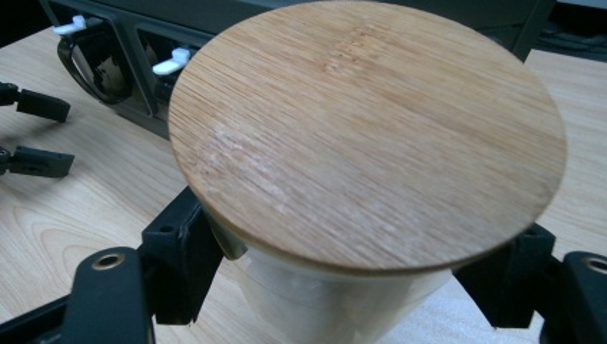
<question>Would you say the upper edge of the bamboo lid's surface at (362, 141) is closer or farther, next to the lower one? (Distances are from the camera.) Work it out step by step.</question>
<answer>Normal (right, down, forward): x=0.00, y=-0.57, z=-0.82
Result: farther</answer>
